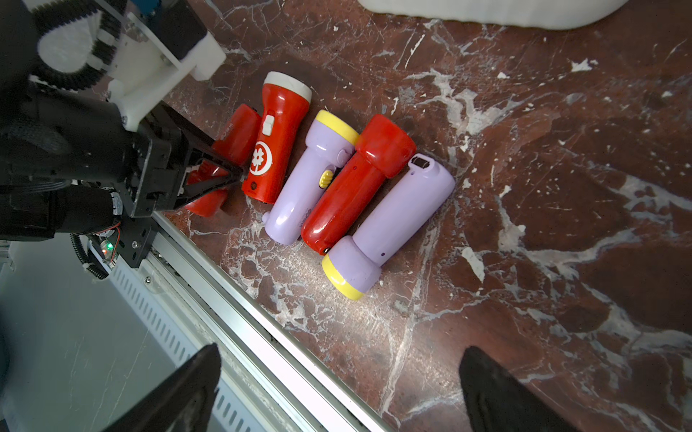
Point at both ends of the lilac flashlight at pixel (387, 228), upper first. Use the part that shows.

(444, 167) and (334, 285)

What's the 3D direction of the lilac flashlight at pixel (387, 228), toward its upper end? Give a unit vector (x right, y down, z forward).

[0.69, -0.72, -0.09]

